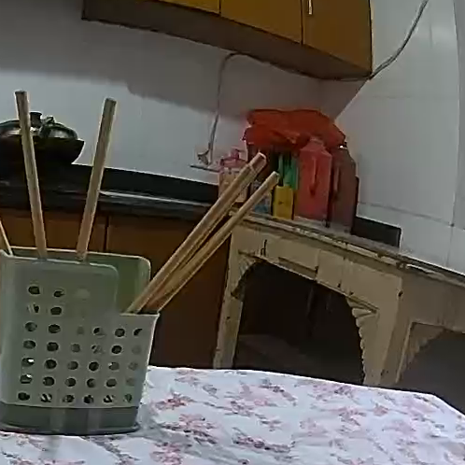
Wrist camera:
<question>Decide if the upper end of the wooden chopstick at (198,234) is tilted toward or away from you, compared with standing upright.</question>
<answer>Toward</answer>
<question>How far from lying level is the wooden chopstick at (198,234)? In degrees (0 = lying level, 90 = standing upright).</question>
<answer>58 degrees</answer>
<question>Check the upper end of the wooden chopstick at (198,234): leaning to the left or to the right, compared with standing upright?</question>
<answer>Right</answer>
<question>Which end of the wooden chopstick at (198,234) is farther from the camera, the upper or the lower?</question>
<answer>Lower</answer>
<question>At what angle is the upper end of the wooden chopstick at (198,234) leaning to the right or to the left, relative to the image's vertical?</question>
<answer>40 degrees right</answer>
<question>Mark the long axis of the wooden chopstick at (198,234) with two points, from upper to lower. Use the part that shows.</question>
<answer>(262,155) and (131,314)</answer>
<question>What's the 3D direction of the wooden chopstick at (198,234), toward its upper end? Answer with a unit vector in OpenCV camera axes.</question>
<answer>[0.65, -0.74, -0.18]</answer>
